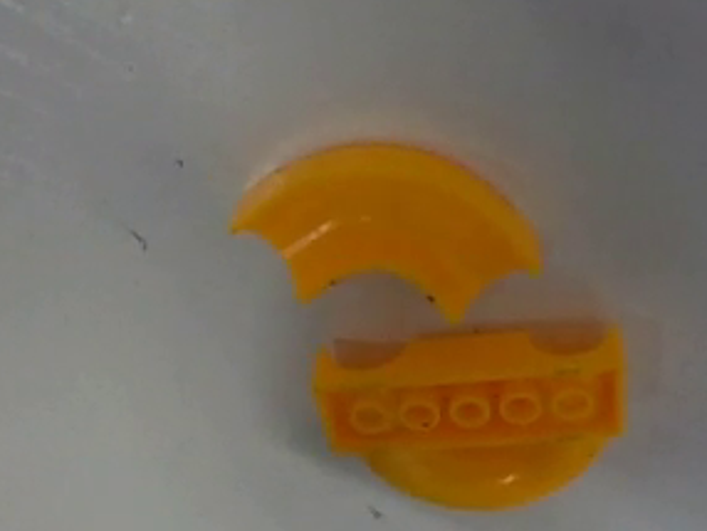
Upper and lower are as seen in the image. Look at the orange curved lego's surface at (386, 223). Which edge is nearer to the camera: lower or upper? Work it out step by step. Normal (right, down, forward): (-0.09, 0.44, -0.89)
Result: The upper edge
